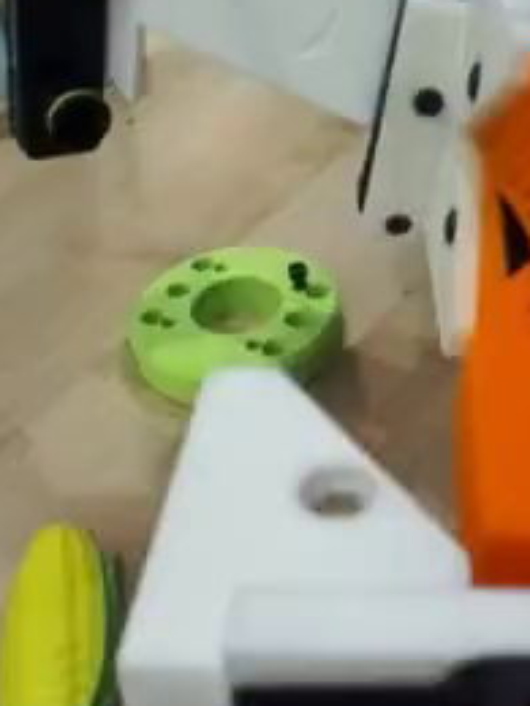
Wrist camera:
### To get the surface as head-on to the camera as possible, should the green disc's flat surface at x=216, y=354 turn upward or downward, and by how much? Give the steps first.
Normal (right, down, forward): x=-0.14, y=-0.74, z=-0.66
Result: Turn it down by 48 degrees

